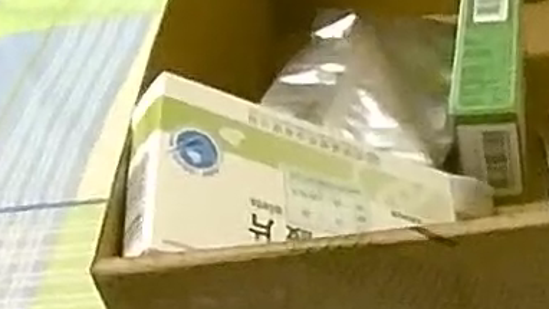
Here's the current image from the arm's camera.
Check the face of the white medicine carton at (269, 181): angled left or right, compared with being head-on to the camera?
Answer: Right.
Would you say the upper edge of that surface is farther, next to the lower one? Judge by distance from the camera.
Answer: Yes.
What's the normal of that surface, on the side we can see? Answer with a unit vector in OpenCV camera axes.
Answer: [0.45, -0.55, -0.71]
